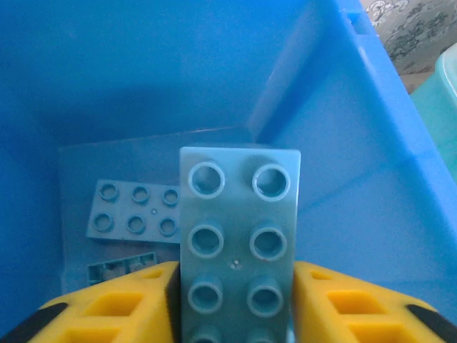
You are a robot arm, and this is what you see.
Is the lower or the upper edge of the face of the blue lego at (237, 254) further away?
Lower
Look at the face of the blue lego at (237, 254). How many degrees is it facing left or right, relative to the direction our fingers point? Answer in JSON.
{"direction": "none", "degrees": 0}
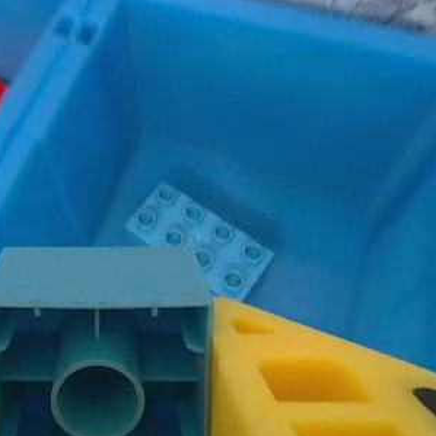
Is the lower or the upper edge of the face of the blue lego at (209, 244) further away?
Upper
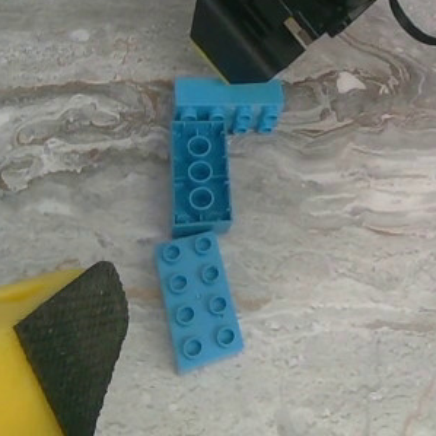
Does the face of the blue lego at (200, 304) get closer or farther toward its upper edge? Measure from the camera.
Farther
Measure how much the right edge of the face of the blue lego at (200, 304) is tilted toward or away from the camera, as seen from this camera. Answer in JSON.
{"direction": "away", "degrees": 4}
